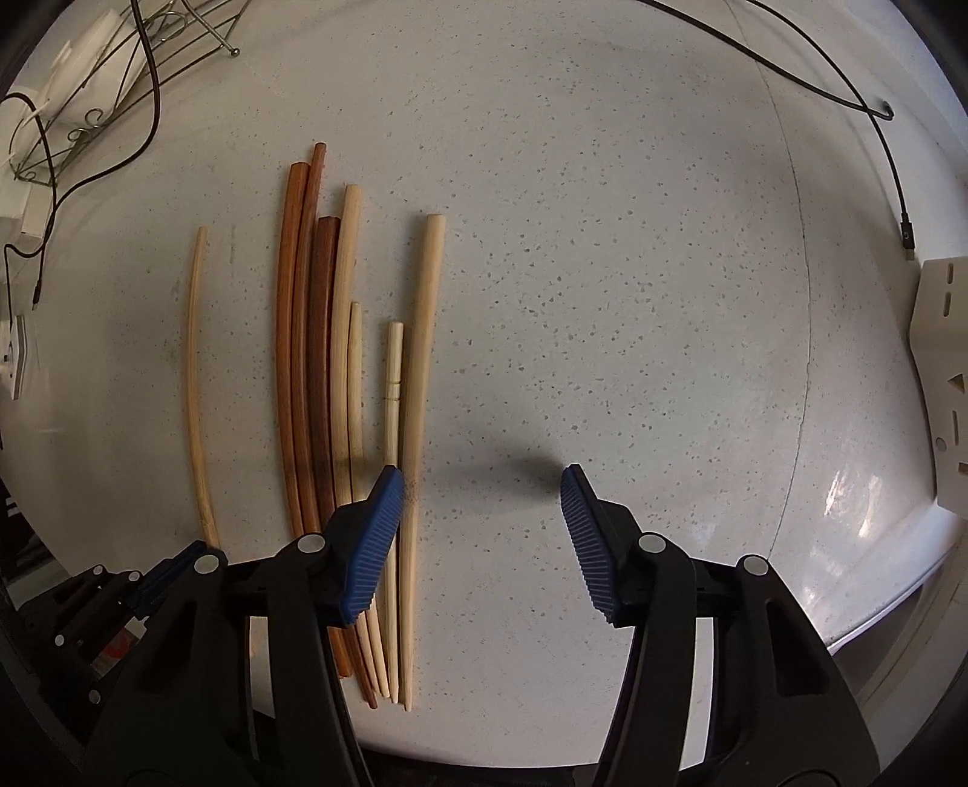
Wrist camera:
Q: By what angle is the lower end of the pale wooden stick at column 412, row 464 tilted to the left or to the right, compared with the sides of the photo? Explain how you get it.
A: Ends: lower column 409, row 710; upper column 436, row 214
Result: 3° left
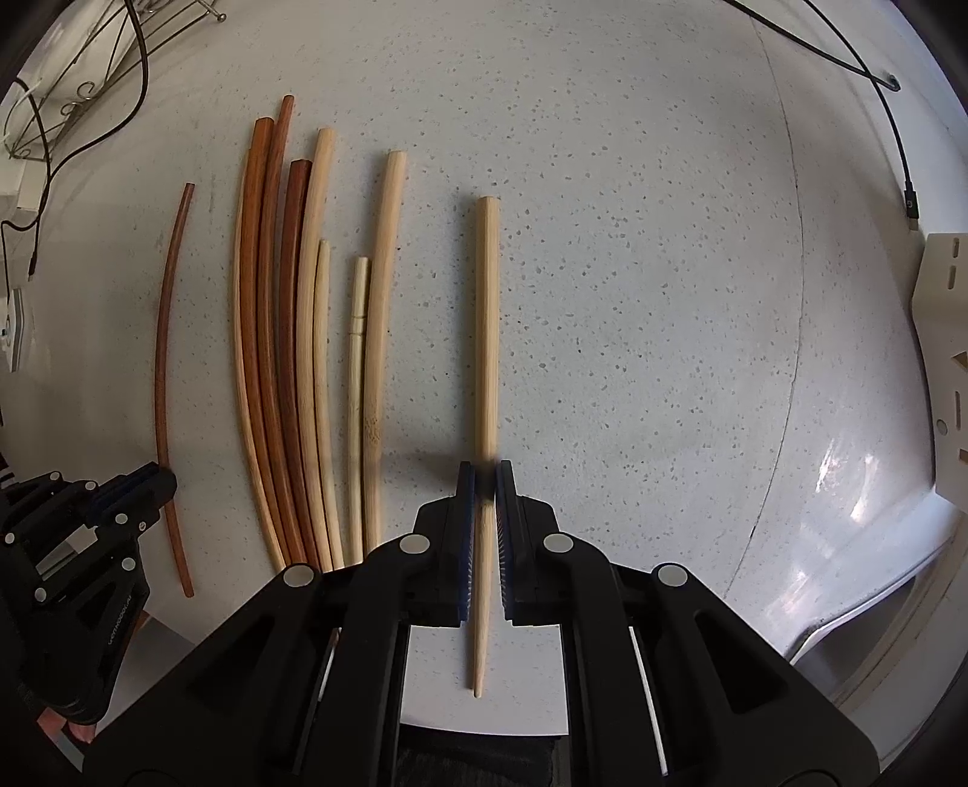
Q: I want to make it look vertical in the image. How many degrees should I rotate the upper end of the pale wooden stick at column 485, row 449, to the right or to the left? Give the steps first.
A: Ends: upper column 489, row 197; lower column 479, row 697
Result: turn it 1° left
